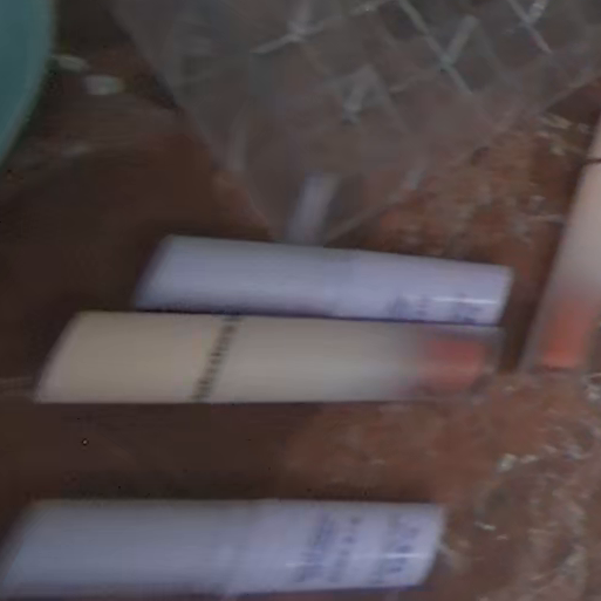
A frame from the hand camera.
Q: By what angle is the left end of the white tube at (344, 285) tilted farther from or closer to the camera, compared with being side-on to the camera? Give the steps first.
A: Ends: left (144, 272); right (508, 296)
Axis, right to left (right, down, forward): (-0.97, -0.22, 0.02)
Result: 0 degrees
